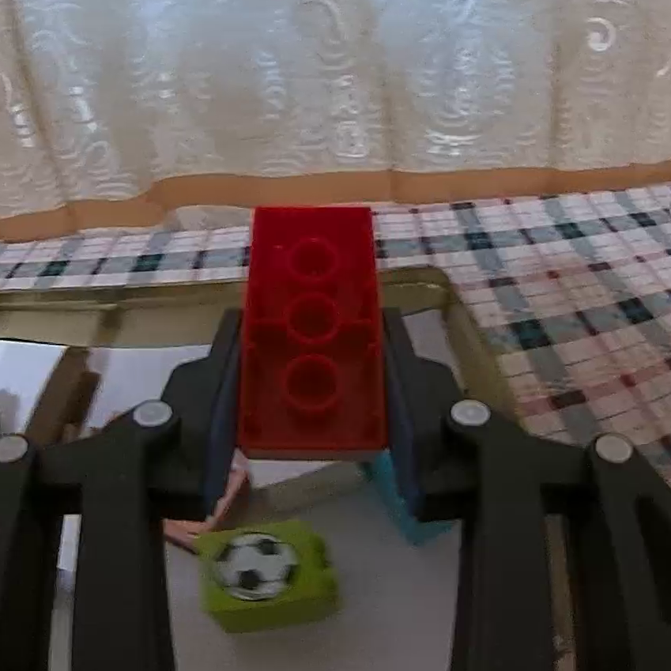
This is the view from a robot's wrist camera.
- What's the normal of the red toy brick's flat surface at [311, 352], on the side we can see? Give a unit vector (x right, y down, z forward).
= [0.06, -0.32, -0.94]
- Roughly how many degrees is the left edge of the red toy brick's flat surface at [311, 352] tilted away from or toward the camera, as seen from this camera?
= 1 deg toward the camera
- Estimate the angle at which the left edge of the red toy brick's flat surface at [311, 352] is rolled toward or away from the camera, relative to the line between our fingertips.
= 0 deg
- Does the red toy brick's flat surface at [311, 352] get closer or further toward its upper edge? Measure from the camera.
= further
